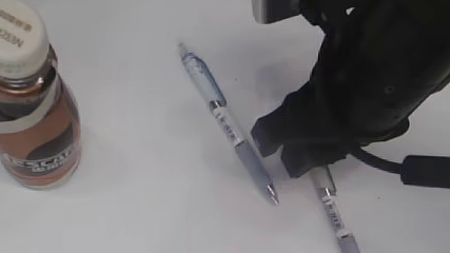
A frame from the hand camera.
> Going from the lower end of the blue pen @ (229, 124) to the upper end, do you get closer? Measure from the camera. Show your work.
Ends: upper (181, 42); lower (276, 203)
Axis, lower to upper (right, down, forward): x=-0.50, y=-0.83, z=0.25
Result: no
